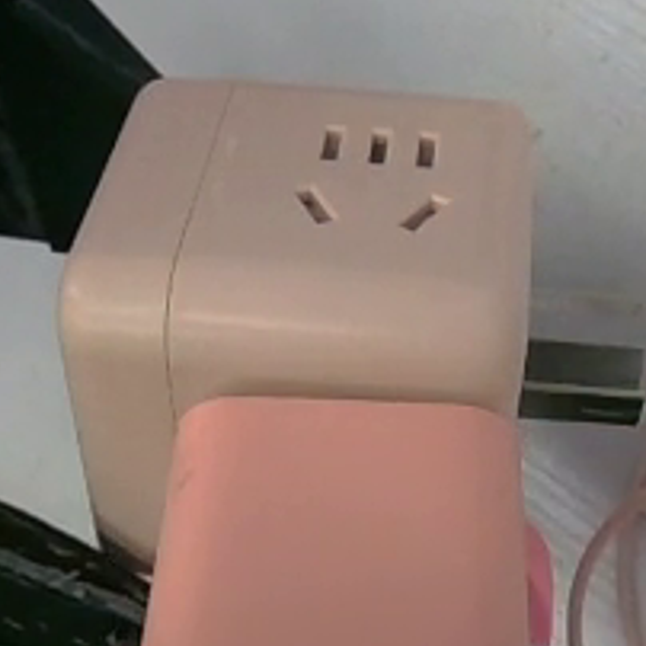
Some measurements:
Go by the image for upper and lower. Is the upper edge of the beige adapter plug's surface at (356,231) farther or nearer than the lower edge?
farther

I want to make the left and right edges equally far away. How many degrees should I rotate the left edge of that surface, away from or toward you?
turn it 2 degrees away from me

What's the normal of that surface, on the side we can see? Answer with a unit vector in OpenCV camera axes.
(0.00, -0.73, -0.68)

